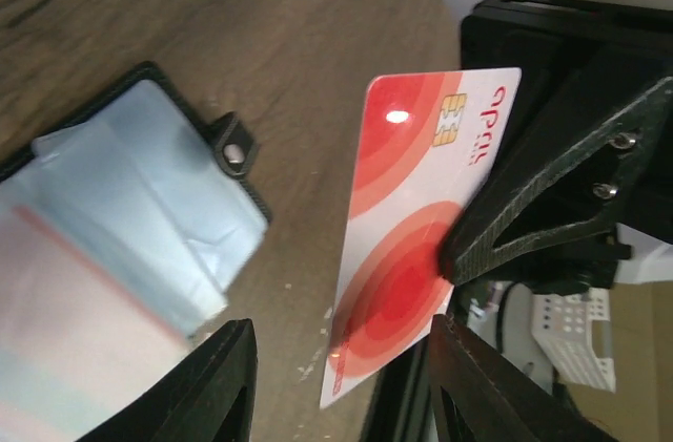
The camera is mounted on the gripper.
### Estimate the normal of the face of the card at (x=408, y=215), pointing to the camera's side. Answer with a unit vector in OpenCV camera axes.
(0.64, 0.46, -0.62)

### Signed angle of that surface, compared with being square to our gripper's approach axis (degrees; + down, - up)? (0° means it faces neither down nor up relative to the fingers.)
9

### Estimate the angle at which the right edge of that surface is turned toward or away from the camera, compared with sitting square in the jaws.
40 degrees away.

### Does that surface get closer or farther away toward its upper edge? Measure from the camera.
Closer.

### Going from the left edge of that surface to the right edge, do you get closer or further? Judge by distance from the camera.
Further.

